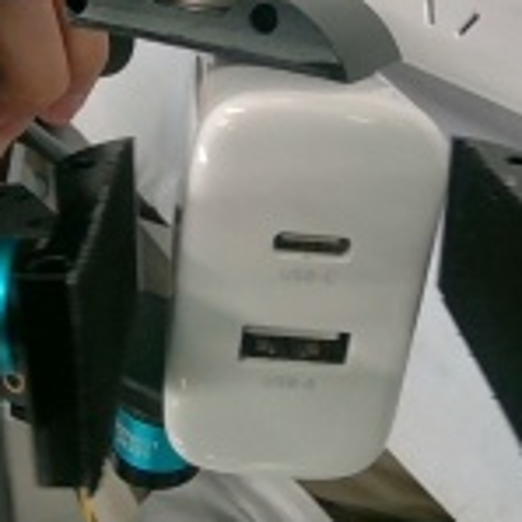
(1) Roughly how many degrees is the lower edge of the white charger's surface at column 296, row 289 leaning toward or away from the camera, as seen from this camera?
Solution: Away by 29 degrees.
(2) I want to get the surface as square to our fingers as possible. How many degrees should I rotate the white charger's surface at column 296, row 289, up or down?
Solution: Turn it up by 1 degree.
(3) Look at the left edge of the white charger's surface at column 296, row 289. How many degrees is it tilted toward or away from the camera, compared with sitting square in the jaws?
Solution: Away by 6 degrees.
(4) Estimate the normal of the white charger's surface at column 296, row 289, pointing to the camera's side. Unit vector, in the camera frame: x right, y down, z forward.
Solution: (-0.05, 0.45, -0.89)
